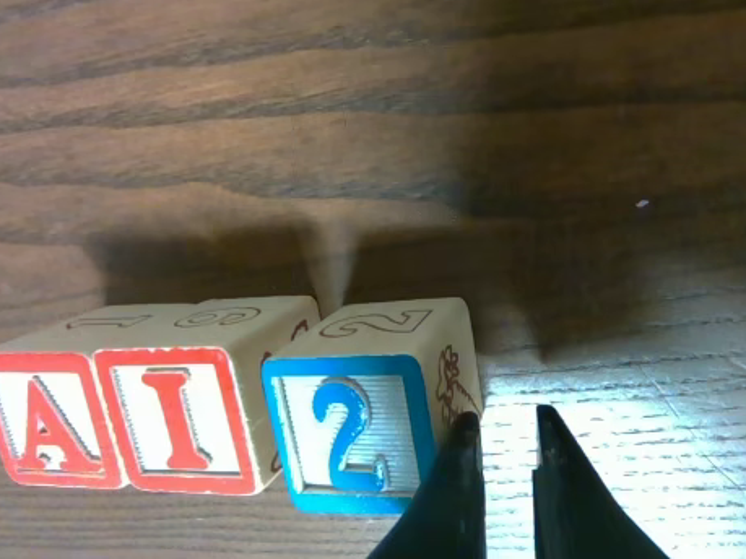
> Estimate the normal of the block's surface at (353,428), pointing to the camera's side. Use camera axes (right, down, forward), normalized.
(-0.41, 0.23, -0.88)
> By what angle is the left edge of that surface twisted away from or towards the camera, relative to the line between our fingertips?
12 degrees away
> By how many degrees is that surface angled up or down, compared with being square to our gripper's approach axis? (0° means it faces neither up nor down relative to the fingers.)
13 degrees up
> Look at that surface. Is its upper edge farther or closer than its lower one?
closer
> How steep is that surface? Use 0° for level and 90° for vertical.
2 degrees
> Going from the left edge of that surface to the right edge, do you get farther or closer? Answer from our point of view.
closer
